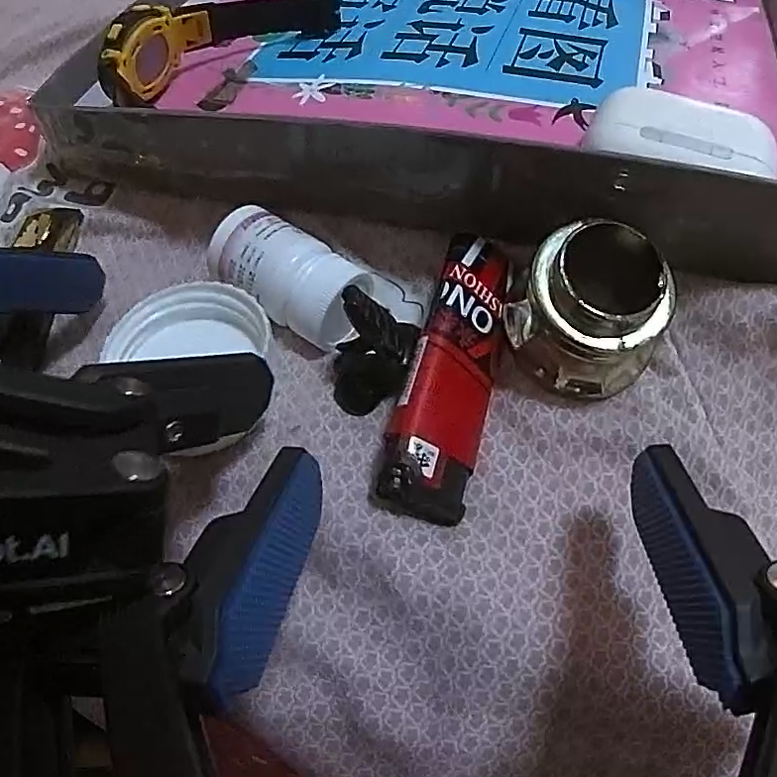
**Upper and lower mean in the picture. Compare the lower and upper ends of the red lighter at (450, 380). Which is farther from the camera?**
the upper end

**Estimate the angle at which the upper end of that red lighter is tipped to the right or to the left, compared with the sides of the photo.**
15 deg to the right

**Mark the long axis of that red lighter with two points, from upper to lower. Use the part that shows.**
(487, 241) and (414, 519)

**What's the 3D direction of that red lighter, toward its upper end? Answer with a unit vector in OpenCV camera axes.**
x=0.27, y=-0.85, z=0.44

